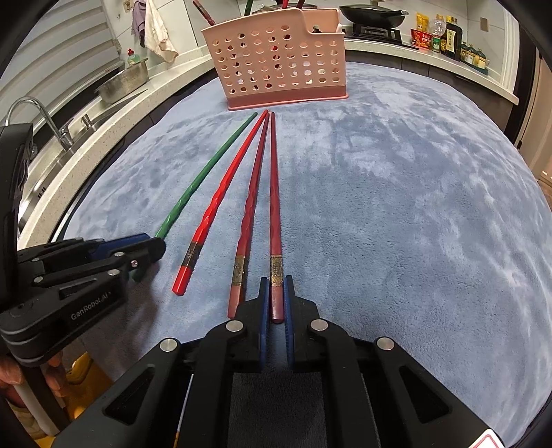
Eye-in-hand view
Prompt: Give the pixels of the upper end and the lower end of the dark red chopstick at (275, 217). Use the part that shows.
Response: (272, 112) and (277, 323)

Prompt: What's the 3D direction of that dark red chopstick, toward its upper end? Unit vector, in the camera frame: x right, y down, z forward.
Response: [-0.02, -0.80, 0.60]

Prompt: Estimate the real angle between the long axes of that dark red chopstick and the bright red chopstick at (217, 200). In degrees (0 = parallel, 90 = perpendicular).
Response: 14 degrees

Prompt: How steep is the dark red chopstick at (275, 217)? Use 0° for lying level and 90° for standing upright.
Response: 1 degree

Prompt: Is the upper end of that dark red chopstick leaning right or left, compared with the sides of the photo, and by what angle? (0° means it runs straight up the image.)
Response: 1 degree left

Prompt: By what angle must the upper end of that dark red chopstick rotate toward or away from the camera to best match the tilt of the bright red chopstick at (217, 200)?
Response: Turn it 5 degrees toward the camera

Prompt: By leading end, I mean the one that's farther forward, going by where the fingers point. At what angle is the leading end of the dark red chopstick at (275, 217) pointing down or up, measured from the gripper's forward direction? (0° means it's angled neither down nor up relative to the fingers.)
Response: 40 degrees up

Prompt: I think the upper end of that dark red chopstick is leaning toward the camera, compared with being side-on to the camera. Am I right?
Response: No

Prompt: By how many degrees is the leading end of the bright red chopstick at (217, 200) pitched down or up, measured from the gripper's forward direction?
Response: 44 degrees up

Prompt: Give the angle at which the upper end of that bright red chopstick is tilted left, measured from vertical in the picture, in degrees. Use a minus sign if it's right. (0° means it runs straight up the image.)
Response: -26

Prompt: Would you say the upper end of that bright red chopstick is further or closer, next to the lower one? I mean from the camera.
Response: Further

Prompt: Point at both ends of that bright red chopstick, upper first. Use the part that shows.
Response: (266, 109) and (177, 294)

